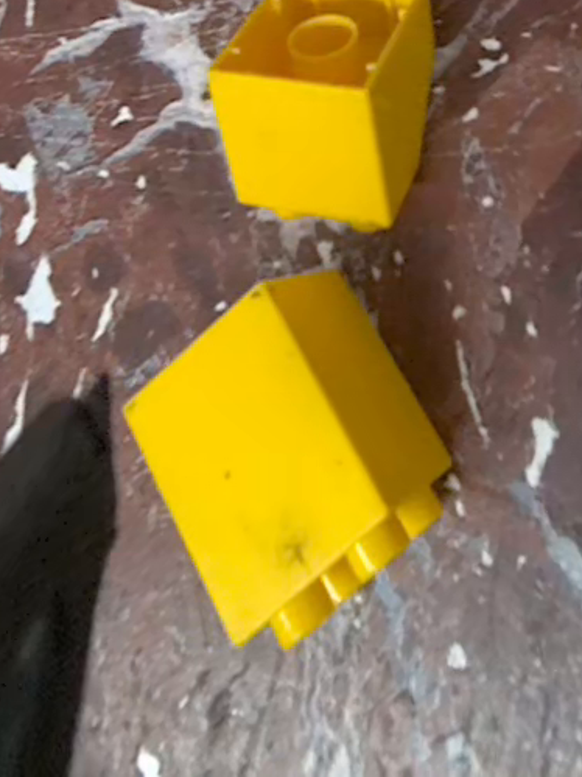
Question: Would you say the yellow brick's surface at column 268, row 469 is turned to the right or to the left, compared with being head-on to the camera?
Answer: Left

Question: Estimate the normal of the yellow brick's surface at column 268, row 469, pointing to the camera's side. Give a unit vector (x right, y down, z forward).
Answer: x=-0.43, y=0.15, z=-0.89

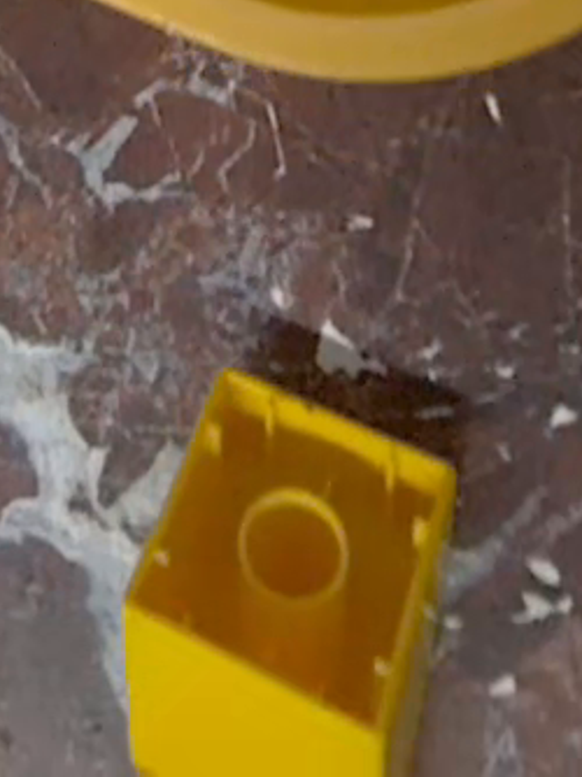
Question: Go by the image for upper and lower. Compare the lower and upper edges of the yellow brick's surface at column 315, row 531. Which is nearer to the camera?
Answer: Lower

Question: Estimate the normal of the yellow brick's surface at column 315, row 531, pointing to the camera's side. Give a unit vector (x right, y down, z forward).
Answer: x=0.05, y=-0.63, z=-0.77

